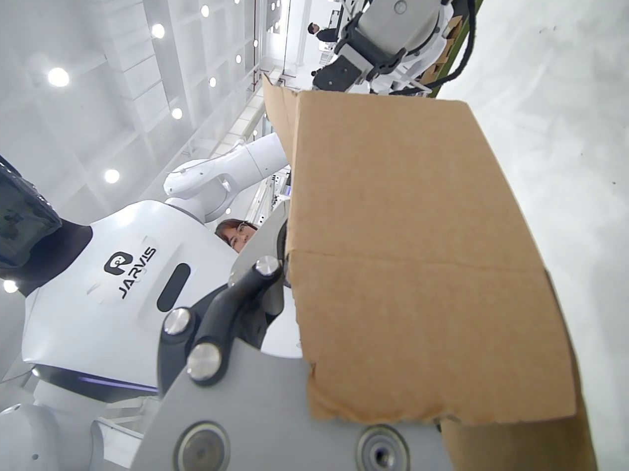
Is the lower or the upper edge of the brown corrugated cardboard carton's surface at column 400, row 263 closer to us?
Lower.
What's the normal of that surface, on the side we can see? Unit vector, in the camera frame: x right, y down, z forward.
(0.02, -0.36, -0.93)
